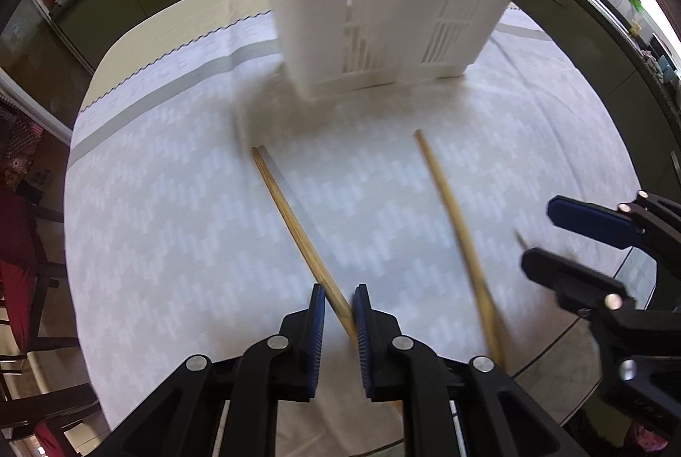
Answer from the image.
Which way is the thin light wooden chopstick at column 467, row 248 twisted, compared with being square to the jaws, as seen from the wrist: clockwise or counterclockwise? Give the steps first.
Ends: upper column 416, row 130; lower column 500, row 370
Axis, lower to upper (right, down, forward): (-0.32, -0.93, 0.19)
Fingers: (-0.02, -0.26, 0.97)
Result: counterclockwise
